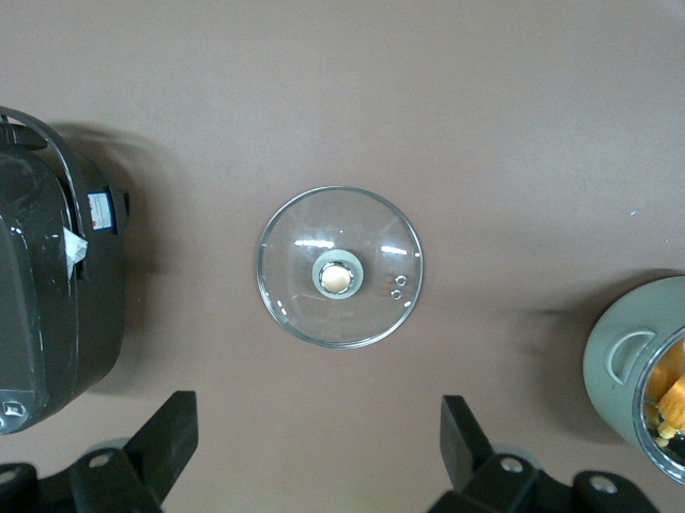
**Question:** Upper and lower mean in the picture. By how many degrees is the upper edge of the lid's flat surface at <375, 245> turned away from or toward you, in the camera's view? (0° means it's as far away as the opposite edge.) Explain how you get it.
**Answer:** Normal (right, down, forward): [-0.07, 0.18, -0.98]
Result: 9 degrees toward

